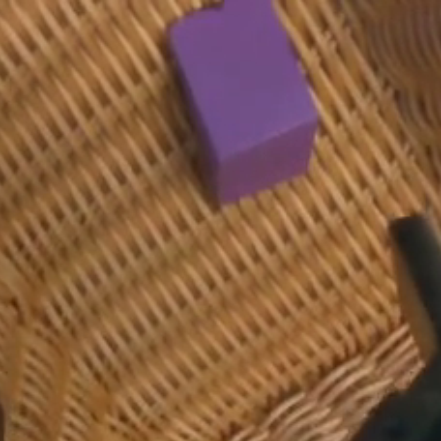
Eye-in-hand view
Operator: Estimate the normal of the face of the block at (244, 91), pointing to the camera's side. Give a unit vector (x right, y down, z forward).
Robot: (0.03, -0.16, -0.99)
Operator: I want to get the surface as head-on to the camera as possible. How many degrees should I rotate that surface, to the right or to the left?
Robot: turn it left by 3°
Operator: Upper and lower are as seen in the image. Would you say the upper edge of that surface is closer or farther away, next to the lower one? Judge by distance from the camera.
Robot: farther away
